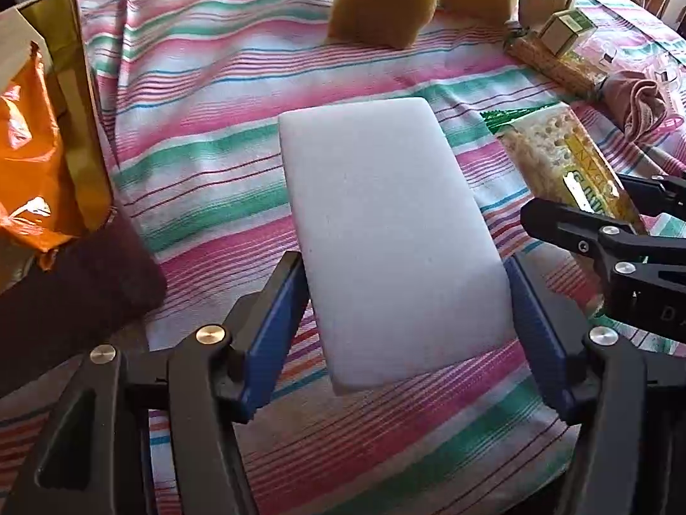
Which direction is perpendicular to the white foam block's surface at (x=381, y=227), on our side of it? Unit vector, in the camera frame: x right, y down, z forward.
x=0.01, y=-0.37, z=-0.93
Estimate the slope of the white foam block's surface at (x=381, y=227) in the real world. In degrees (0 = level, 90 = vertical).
9°
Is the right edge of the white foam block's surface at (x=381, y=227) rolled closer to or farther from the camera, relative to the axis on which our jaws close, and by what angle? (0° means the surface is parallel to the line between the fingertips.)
farther by 8°
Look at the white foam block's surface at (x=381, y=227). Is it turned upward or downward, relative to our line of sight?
up
